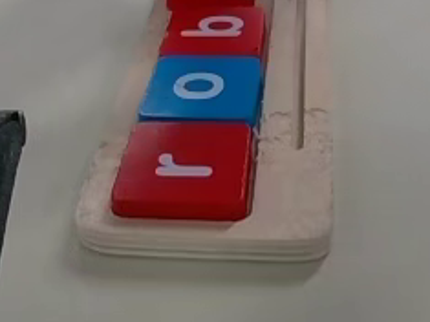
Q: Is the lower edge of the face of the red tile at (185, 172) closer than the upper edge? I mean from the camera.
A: yes
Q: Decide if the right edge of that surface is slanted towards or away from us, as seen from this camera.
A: towards us
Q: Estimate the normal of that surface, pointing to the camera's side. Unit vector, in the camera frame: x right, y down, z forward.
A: (-0.08, -0.76, -0.64)
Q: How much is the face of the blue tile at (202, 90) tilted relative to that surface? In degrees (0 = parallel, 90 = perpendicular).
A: 1 deg
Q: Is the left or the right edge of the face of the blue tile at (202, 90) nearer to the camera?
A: the right edge
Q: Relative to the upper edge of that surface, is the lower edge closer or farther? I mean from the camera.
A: closer
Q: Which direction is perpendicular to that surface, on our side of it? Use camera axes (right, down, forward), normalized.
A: (-0.08, -0.78, -0.63)
